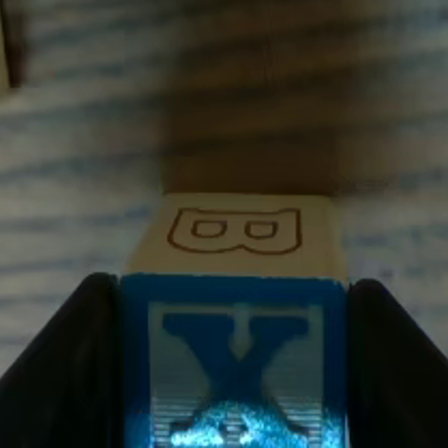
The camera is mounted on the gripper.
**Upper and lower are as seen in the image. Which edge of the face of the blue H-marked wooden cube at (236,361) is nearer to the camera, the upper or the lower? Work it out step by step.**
Normal (right, down, forward): x=-0.10, y=0.14, z=-0.99
Result: upper

